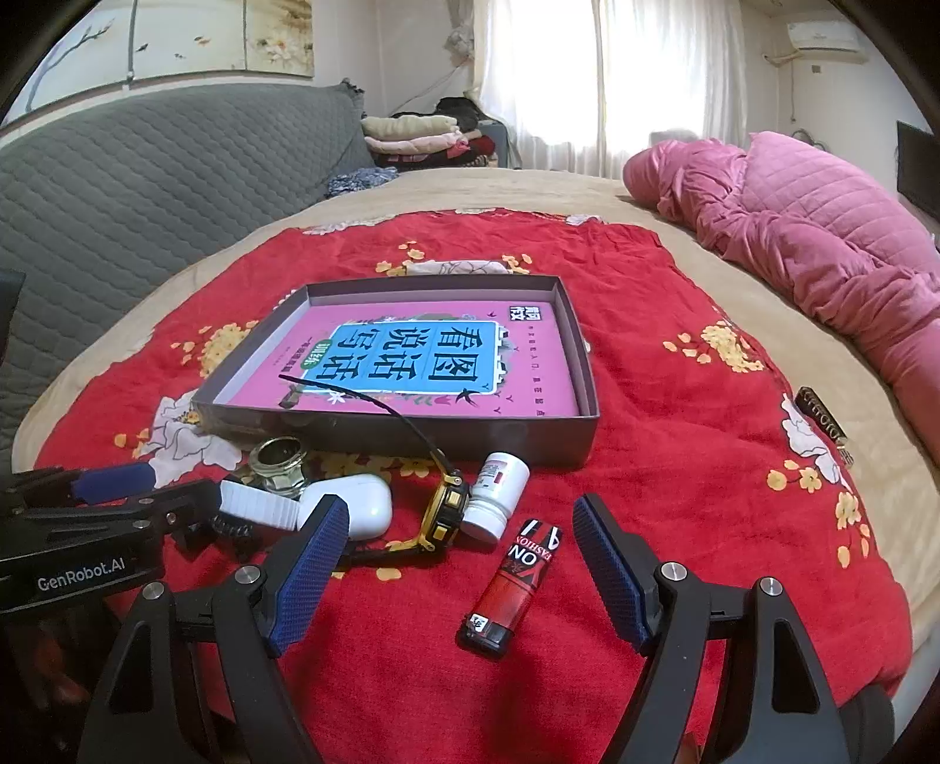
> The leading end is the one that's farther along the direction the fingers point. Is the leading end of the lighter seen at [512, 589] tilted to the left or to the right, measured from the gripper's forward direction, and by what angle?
right by 31°
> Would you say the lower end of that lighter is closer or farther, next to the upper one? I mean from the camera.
closer
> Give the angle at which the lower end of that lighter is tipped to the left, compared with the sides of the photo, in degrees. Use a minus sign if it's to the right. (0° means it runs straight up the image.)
29
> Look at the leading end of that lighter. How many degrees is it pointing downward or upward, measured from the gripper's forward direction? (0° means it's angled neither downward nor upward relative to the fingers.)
up by 18°
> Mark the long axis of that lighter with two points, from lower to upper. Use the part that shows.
[474, 653] and [547, 522]
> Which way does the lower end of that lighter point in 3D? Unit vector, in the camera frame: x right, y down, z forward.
[-0.48, 0.43, -0.77]
